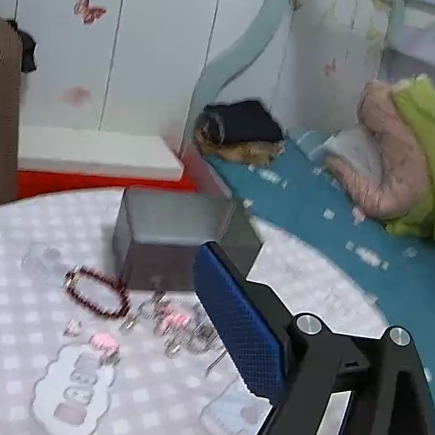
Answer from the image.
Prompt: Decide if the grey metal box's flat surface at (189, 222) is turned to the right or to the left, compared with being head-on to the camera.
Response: To the right.

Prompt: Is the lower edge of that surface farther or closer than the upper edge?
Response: Closer.

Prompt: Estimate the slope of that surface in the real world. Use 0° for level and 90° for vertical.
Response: 1 deg.

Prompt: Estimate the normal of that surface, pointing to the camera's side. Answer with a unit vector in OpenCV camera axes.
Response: (0.30, -0.83, -0.47)

